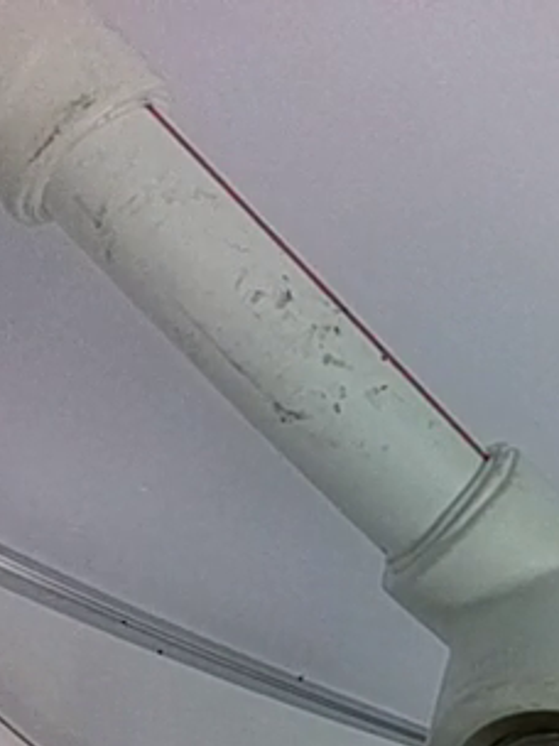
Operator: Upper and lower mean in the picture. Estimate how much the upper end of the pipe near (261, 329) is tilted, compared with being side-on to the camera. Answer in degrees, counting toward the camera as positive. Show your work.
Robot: Ends: upper (86, 137); lower (439, 517)
Axis, lower to upper (right, down, forward): (-0.69, -0.72, 0.03)
Result: -5
